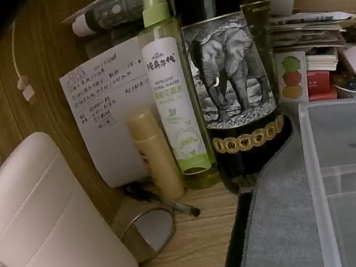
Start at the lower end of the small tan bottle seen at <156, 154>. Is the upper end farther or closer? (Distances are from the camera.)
closer
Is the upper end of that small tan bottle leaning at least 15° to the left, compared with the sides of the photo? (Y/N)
Y
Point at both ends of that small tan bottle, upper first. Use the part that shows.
<136, 110> and <179, 198>
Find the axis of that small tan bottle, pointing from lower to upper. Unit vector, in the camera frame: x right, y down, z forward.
[-0.41, -0.85, -0.33]
